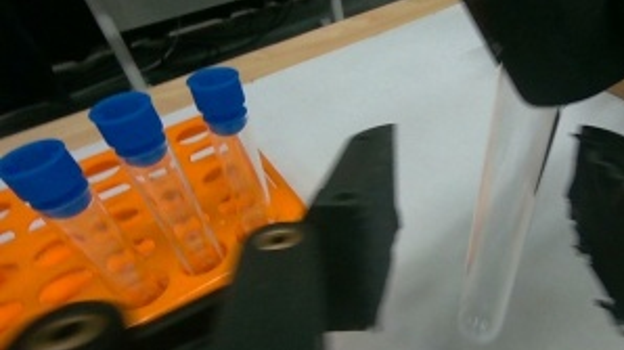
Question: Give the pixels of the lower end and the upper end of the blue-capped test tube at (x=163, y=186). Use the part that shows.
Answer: (x=207, y=270) and (x=115, y=95)

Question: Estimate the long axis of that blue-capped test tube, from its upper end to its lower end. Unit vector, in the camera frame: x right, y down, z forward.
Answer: [0.17, 0.73, 0.66]

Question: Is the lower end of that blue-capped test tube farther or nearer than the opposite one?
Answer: Farther.

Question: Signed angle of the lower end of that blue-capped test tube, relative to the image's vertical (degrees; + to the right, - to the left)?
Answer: 28

